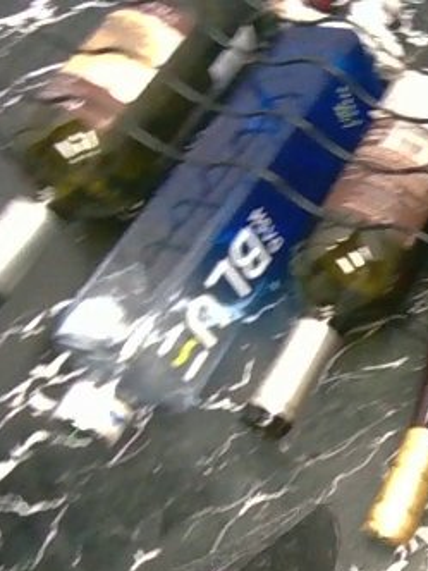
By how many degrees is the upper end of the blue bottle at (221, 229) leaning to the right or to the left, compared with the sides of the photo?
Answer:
Right by 34°
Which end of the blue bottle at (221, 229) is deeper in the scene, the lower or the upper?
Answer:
Upper
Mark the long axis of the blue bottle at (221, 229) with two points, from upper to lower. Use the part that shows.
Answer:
(356, 34) and (85, 430)
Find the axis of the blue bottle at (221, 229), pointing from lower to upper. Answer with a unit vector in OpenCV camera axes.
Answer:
x=0.49, y=-0.78, z=0.39
